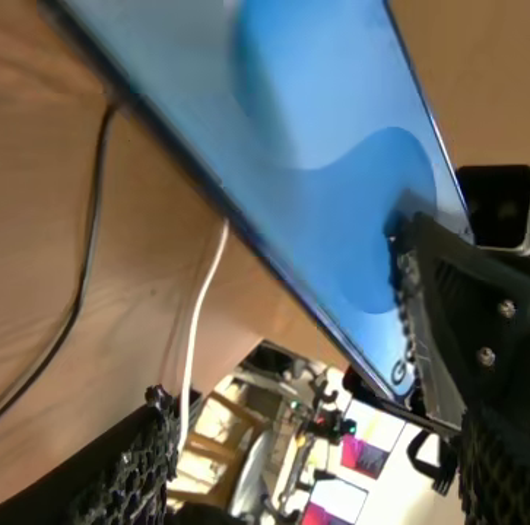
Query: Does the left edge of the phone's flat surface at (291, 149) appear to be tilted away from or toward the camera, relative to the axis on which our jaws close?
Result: Toward.
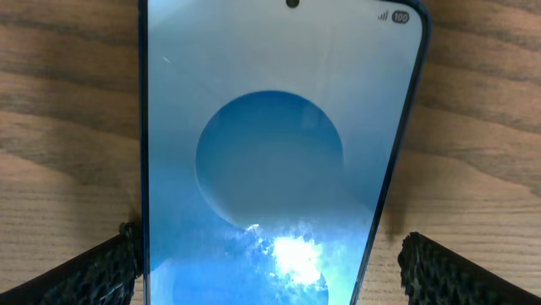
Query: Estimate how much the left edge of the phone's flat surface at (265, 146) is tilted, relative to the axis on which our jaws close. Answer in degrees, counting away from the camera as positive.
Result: -4
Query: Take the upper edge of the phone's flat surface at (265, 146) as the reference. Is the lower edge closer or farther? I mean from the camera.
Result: Farther.
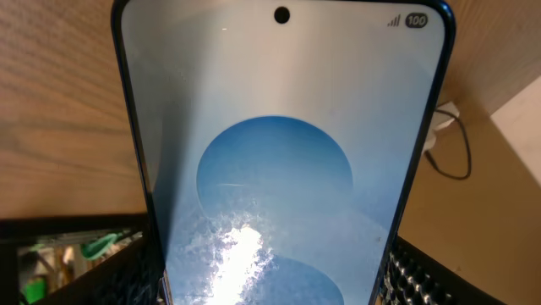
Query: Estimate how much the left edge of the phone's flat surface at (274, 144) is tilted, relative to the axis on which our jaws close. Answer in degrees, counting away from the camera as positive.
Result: 2
